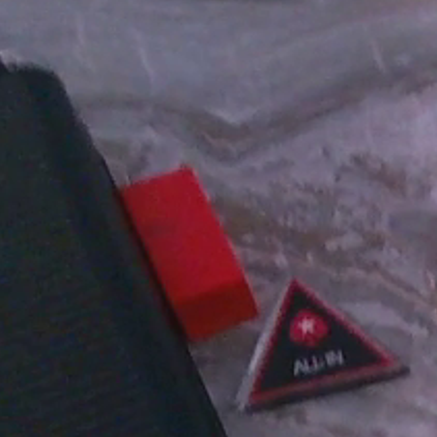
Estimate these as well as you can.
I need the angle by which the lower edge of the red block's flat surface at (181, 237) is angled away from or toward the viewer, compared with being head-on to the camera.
37 degrees toward the viewer
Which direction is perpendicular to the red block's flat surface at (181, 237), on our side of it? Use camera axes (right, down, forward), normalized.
[-0.18, -0.61, -0.78]
